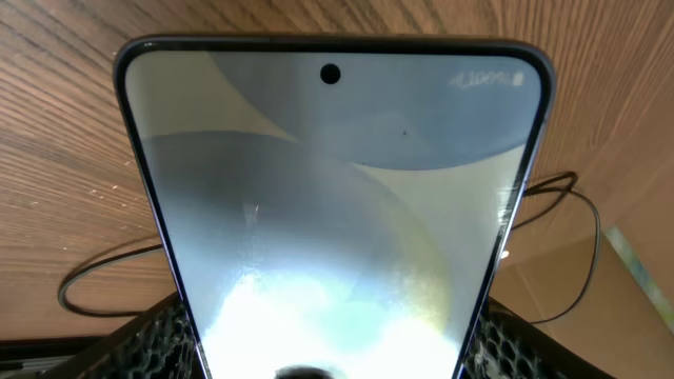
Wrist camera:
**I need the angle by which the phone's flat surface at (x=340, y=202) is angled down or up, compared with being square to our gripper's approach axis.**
2° down

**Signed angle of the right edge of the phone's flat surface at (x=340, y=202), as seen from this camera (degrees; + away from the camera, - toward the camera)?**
-2

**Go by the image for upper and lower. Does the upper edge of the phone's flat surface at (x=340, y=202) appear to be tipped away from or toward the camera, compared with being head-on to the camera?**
toward

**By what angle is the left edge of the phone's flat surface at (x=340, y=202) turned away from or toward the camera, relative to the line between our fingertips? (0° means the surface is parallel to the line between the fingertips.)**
2° away

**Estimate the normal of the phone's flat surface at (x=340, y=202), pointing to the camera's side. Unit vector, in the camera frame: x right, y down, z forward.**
[-0.04, 0.47, -0.88]

